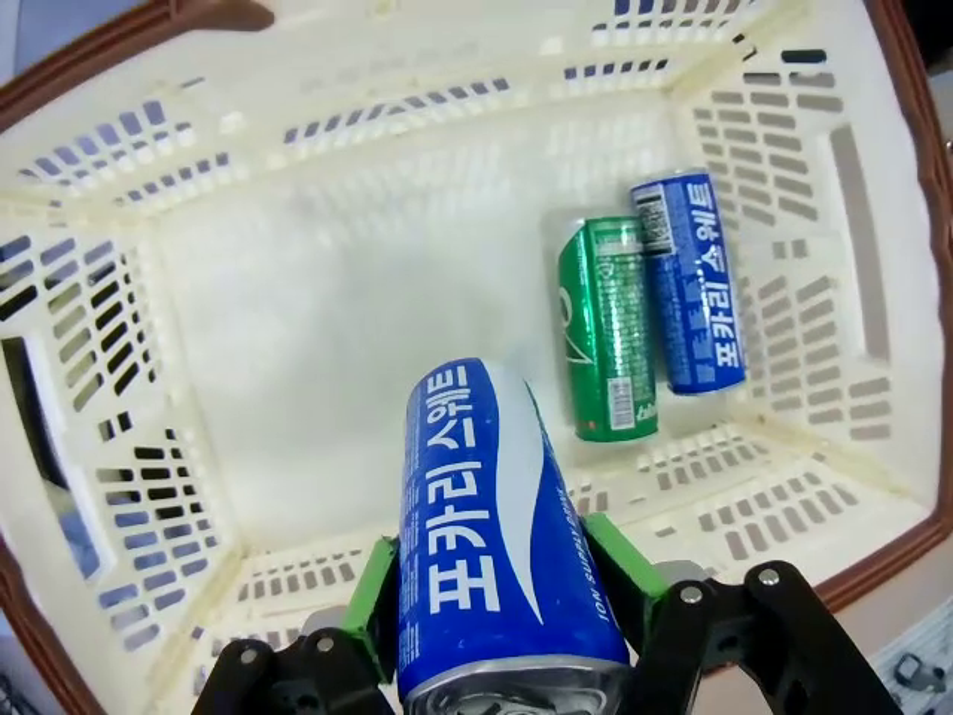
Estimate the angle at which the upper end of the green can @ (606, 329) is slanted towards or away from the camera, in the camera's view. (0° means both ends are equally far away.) 7 degrees towards the camera
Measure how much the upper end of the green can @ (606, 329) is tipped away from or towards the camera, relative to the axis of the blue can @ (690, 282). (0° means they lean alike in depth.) 0 degrees
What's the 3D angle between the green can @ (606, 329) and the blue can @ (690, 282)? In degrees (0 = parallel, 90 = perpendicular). 6 degrees
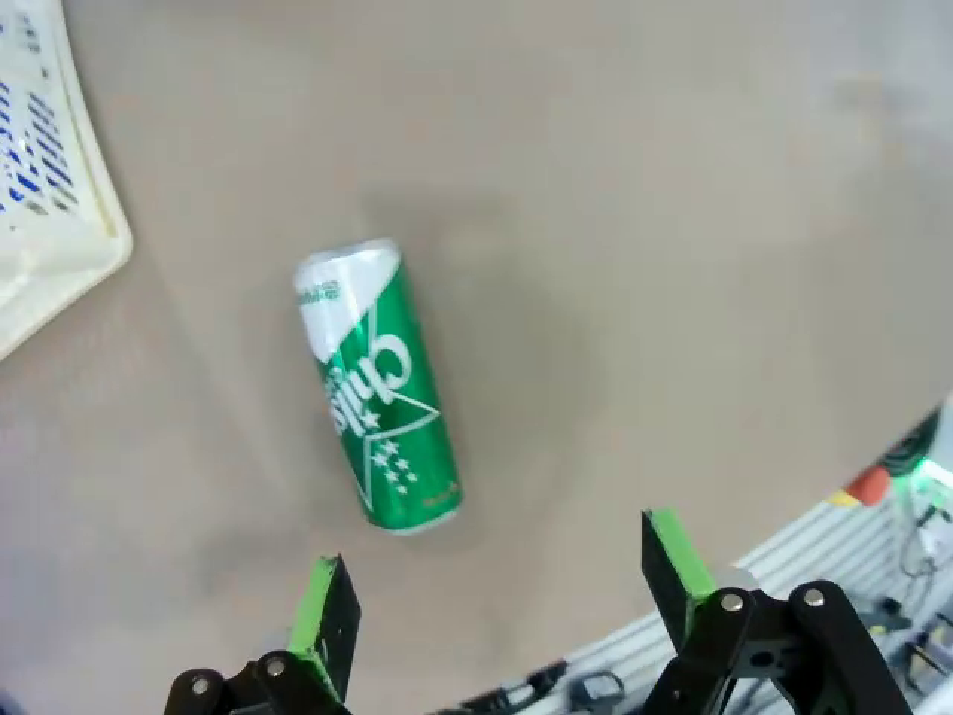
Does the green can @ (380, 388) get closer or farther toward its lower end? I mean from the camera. farther
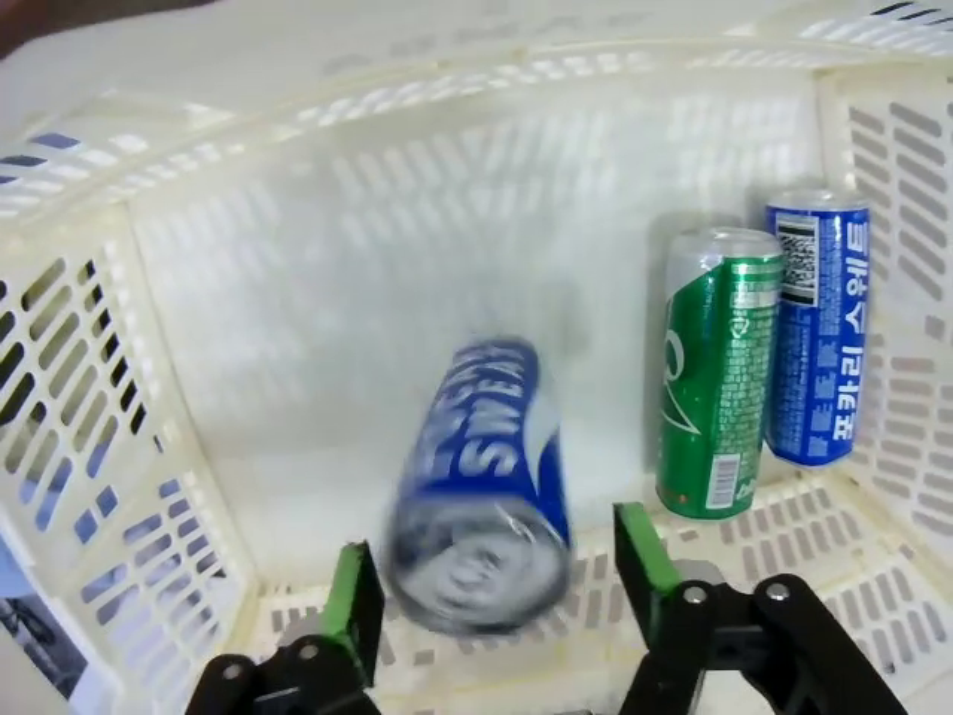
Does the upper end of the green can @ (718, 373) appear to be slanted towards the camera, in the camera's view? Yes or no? yes
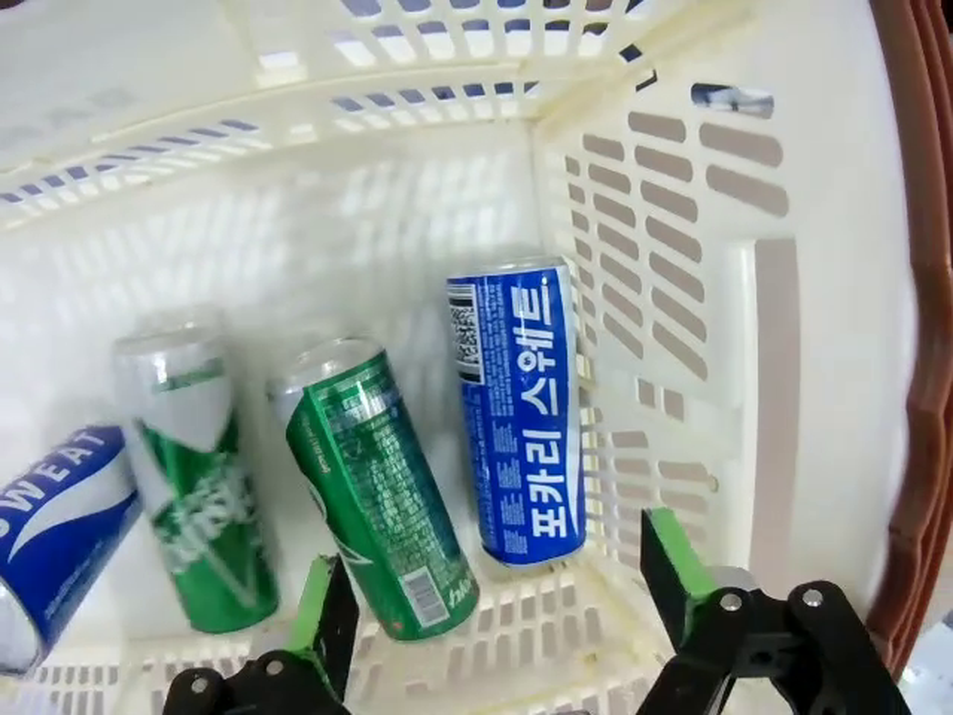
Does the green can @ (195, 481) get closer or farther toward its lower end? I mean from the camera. farther
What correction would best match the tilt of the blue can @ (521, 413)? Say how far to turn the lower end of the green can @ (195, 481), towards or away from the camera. turn it 6 degrees towards the camera
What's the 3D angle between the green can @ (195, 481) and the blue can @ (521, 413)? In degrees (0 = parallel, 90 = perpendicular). 8 degrees
